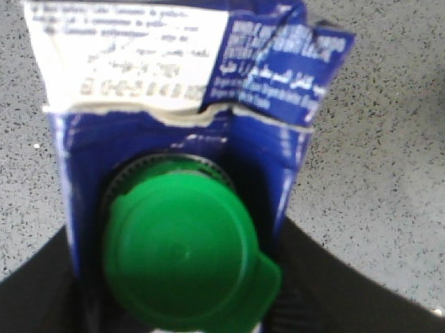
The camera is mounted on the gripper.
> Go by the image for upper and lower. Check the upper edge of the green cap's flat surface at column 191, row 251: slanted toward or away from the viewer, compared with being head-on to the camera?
toward
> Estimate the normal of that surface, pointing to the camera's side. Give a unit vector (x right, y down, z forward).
(0.16, 0.13, -0.98)
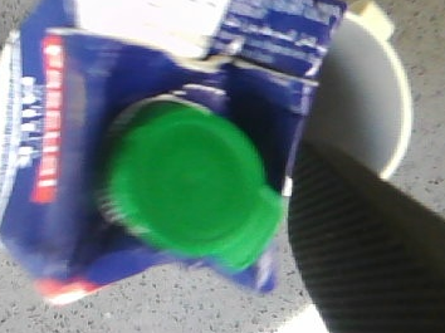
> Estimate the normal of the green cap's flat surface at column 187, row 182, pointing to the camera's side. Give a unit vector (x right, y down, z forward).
(0.22, -0.05, -0.98)
